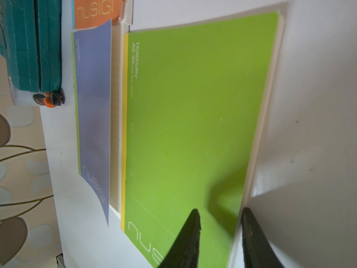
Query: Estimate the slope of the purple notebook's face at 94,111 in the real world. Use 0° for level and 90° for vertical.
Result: 2 degrees
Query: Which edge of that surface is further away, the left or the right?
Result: Left
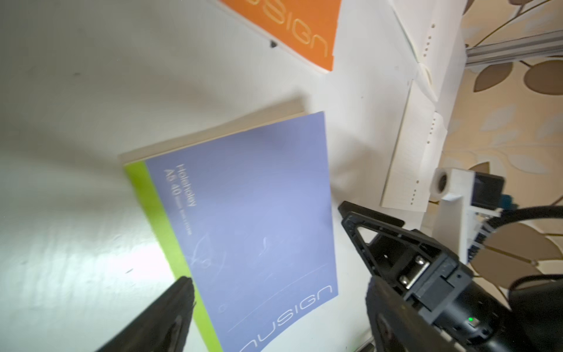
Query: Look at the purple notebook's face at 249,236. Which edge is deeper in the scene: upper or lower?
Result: Lower
